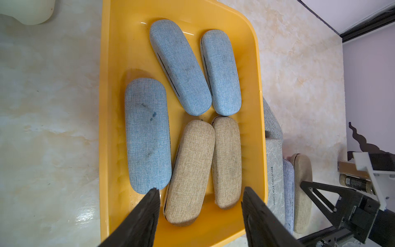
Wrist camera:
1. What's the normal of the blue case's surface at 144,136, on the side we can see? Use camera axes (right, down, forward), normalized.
(0.21, -0.03, -0.98)
